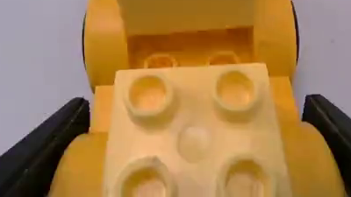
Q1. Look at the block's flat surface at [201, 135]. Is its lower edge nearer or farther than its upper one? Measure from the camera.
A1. nearer

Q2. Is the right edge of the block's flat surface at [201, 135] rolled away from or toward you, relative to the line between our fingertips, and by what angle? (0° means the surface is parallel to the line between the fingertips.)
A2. 2 degrees toward me

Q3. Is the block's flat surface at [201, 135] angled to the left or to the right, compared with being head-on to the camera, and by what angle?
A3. 2 degrees to the left

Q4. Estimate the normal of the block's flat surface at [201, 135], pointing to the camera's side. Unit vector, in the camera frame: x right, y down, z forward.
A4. x=-0.10, y=-0.43, z=-0.90

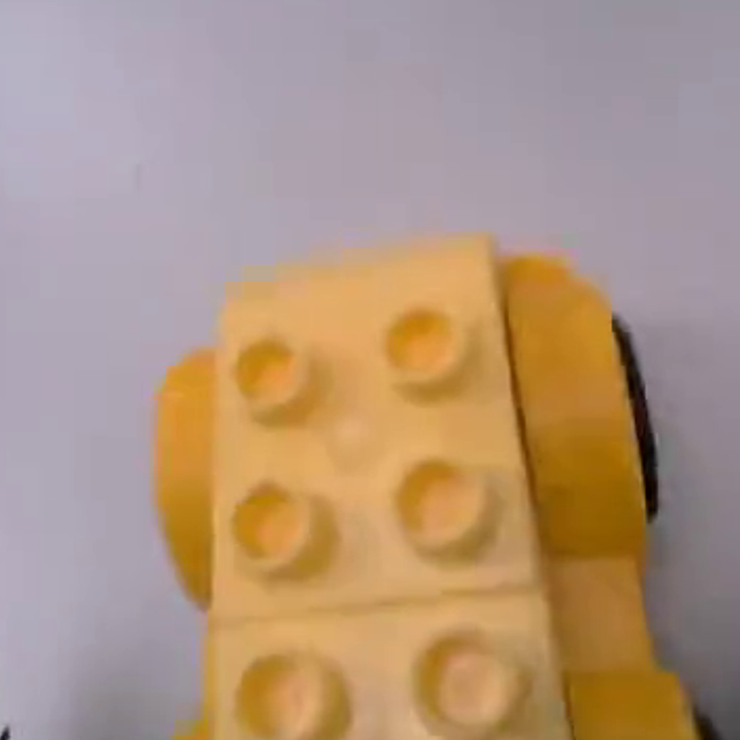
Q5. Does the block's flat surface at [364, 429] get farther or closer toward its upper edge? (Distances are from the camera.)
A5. farther

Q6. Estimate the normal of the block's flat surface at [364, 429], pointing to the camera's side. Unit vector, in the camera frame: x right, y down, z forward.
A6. x=-0.24, y=-0.42, z=-0.87

